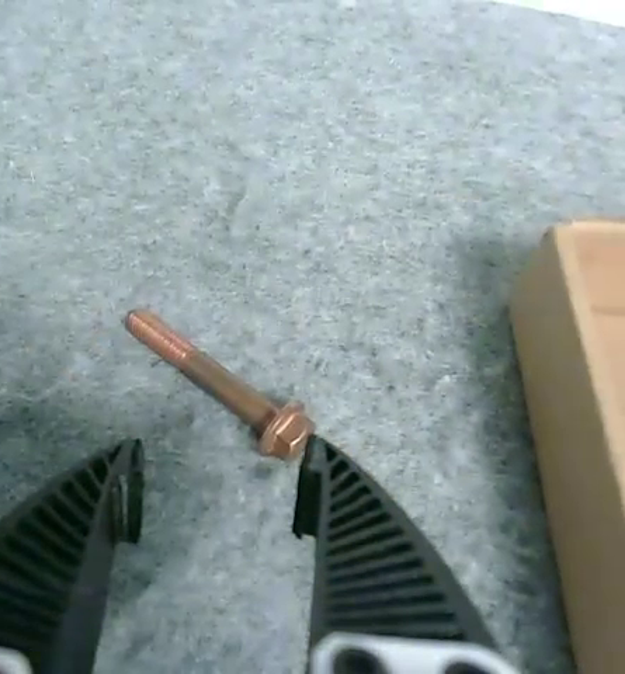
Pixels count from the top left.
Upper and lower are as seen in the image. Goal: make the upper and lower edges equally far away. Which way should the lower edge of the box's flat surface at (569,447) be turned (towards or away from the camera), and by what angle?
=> turn it away from the camera by 6 degrees
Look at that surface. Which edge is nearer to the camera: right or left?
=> right
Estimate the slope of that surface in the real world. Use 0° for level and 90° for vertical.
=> 88 degrees
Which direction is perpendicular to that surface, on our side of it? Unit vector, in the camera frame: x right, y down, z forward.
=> (-0.99, -0.07, -0.10)
